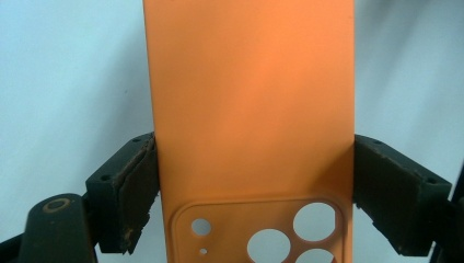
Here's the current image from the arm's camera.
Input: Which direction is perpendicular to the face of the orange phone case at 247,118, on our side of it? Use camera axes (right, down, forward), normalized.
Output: x=-0.01, y=0.08, z=-1.00
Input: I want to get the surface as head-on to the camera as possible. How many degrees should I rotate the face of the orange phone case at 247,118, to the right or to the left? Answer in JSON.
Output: {"turn": "left", "degrees": 3}
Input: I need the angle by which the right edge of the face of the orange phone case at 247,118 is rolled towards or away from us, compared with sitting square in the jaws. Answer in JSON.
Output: {"direction": "none", "degrees": 0}
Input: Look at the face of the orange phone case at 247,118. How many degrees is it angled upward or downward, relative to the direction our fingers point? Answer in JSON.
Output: {"direction": "up", "degrees": 13}
